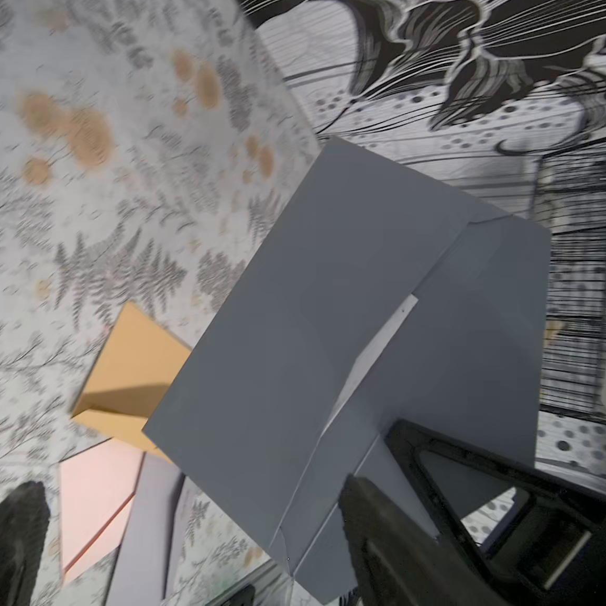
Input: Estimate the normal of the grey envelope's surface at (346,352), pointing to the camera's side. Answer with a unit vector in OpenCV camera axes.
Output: [0.05, -0.19, -0.98]
